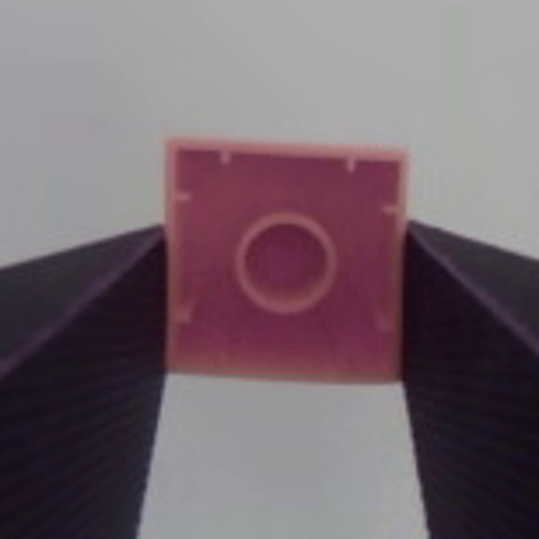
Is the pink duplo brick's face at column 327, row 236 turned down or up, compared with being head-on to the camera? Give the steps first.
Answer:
Normal (right, down, forward): (-0.04, 0.25, -0.97)
Result: down
